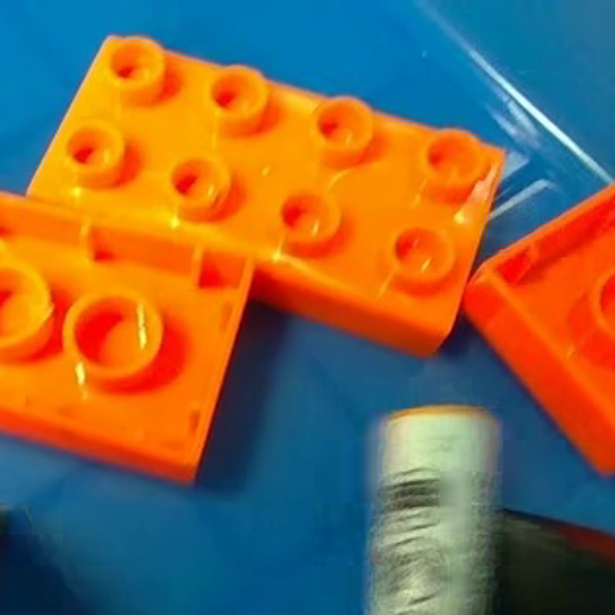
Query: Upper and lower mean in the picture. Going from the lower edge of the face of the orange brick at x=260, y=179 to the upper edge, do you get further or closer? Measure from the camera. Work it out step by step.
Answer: Normal (right, down, forward): [0.22, -0.48, -0.85]
Result: further
